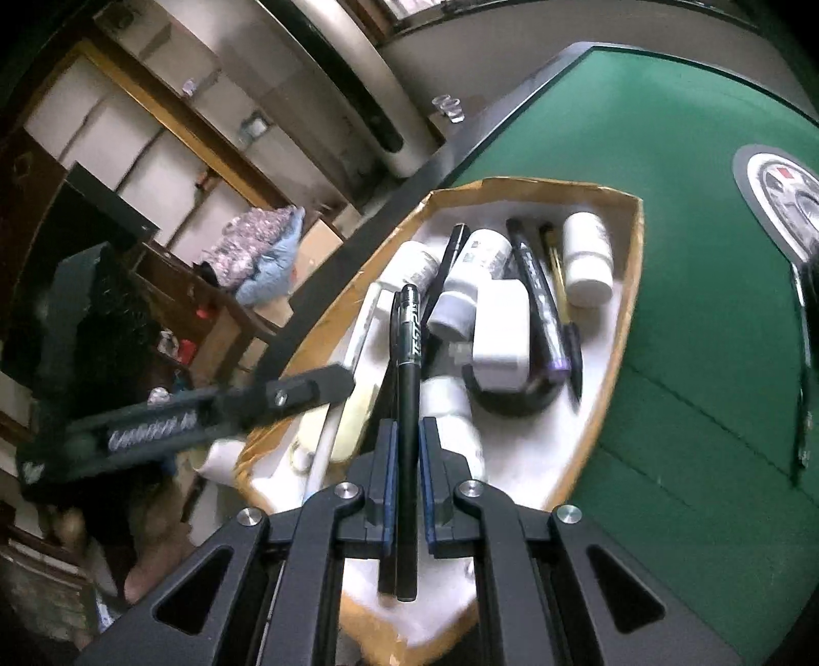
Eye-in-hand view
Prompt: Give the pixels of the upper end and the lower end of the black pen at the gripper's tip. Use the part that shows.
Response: column 409, row 284 and column 405, row 601

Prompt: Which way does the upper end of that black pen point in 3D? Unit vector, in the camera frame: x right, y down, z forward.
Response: (0.01, -0.89, 0.45)

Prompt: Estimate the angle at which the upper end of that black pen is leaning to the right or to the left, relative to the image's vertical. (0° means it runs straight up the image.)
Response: right by 1°

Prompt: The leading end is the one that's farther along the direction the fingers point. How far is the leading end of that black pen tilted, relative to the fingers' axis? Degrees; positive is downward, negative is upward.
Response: -50

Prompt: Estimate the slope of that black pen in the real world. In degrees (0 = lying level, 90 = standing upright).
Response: 3°

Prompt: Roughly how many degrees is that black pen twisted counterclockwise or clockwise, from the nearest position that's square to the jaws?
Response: CW by 1°

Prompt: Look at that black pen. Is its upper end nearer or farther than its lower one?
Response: farther

